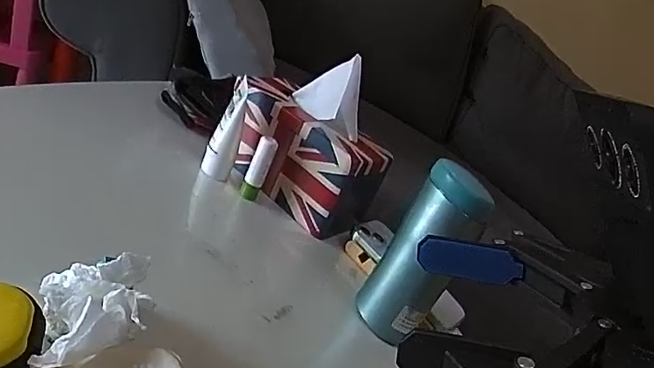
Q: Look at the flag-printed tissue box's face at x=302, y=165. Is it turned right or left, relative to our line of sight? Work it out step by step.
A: Normal (right, down, forward): [-0.48, 0.11, -0.87]
Result: left
